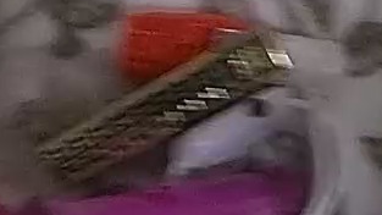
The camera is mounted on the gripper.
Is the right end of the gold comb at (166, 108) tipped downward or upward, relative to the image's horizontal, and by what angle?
28 degrees upward.
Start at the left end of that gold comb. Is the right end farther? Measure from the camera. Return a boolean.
False
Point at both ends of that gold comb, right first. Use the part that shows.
(284, 45) and (47, 169)
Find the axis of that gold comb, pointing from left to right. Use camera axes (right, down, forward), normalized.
[0.88, -0.46, -0.14]
